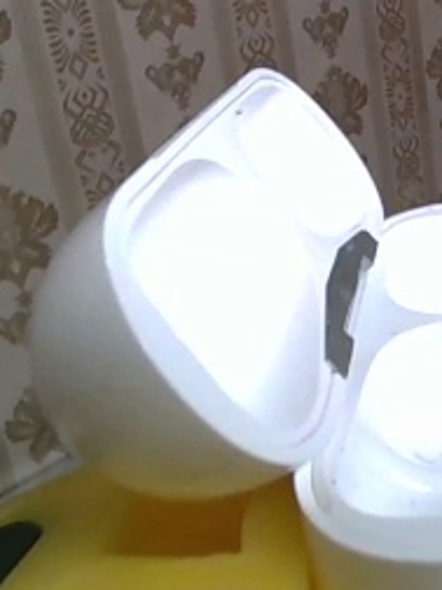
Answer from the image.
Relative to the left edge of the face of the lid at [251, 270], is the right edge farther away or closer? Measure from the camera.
Farther away.
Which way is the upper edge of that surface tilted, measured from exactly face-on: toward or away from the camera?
Away.
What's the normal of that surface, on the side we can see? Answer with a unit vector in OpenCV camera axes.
(0.69, -0.53, -0.49)
